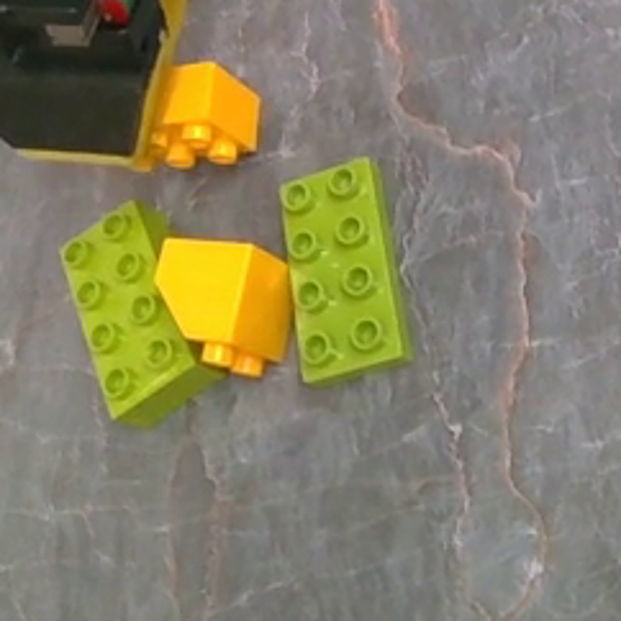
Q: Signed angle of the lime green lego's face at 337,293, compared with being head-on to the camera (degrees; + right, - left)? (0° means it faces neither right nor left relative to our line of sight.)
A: -26
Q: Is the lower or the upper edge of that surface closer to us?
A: lower
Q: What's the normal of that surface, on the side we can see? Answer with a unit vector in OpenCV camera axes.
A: (-0.44, -0.23, -0.87)
